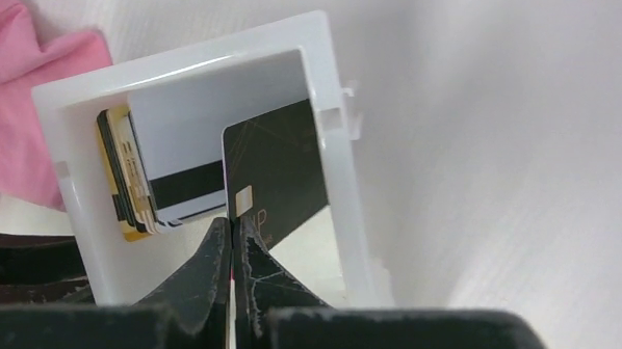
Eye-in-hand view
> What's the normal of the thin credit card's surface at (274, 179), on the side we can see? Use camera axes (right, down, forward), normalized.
(0.85, 0.22, -0.49)
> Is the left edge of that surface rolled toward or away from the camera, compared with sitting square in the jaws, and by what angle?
49 degrees toward.
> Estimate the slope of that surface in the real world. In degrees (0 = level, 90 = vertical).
67 degrees.
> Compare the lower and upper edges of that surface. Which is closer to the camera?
Upper.
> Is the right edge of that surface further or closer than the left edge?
Further.
